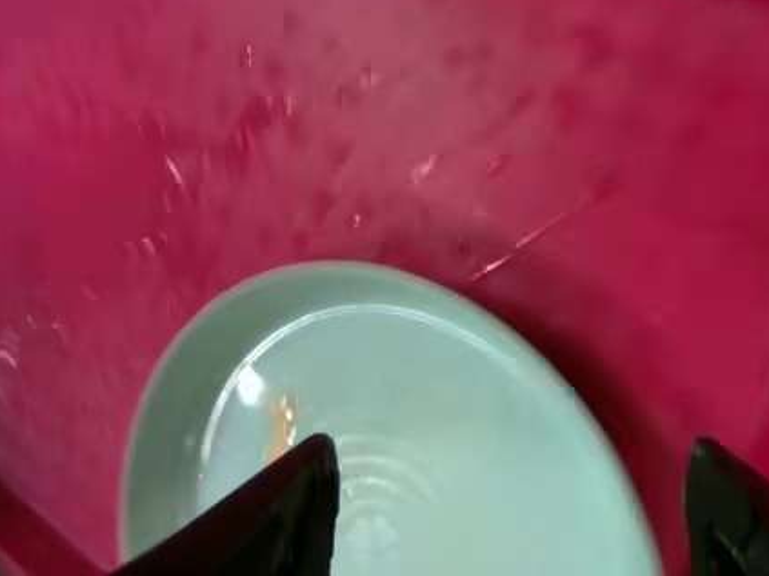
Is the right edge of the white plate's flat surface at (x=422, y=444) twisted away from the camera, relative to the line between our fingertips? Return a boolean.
false
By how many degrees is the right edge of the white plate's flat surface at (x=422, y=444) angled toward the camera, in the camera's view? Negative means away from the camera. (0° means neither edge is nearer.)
31
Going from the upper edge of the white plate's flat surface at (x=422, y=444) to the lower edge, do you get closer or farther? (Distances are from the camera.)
farther
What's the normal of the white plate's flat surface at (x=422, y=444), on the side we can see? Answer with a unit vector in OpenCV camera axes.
x=-0.55, y=0.08, z=-0.83
